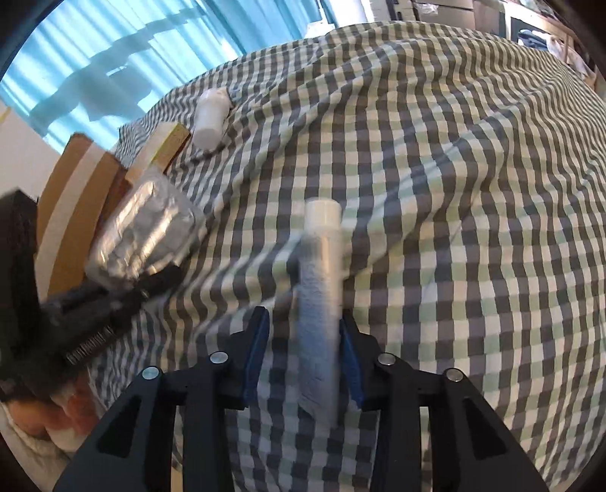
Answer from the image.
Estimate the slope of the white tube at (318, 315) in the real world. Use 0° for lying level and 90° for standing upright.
9°

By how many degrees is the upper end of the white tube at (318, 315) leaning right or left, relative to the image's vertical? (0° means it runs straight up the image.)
0°

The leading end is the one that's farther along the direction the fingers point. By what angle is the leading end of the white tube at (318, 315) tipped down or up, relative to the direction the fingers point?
65° up

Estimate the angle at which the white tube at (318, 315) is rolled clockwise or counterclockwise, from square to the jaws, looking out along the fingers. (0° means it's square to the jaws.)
0°

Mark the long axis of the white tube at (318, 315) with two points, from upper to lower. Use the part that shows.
(318, 199) and (316, 429)

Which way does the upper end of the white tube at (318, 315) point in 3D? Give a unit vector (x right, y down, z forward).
x=0.01, y=-0.98, z=0.20

